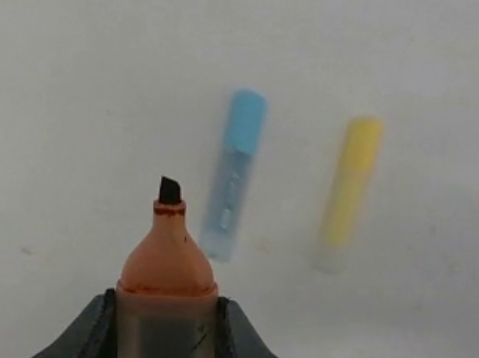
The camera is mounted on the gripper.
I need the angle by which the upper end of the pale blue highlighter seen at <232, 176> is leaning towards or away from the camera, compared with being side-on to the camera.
11° away

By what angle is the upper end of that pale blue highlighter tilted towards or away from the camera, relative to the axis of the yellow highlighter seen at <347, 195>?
0°

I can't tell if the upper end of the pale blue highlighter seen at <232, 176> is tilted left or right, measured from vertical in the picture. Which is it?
right

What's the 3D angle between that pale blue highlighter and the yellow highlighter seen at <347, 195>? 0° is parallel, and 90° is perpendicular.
3°

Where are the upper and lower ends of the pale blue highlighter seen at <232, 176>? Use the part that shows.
<253, 90> and <211, 259>

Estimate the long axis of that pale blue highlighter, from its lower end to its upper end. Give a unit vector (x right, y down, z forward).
x=0.24, y=-0.95, z=0.18

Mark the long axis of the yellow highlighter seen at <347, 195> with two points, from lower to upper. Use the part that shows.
<325, 271> and <369, 116>

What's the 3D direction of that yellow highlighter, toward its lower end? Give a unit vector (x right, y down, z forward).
x=-0.28, y=0.94, z=-0.19

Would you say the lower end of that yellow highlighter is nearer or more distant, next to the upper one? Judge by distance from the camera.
nearer

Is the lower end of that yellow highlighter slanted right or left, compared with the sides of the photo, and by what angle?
16° left

